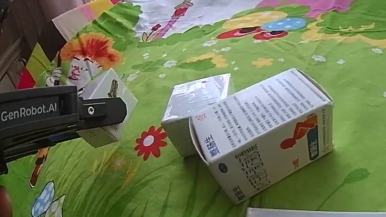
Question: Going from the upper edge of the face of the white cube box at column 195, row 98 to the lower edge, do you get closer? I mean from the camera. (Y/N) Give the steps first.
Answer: Normal (right, down, forward): [-0.36, -0.74, -0.57]
Result: Y

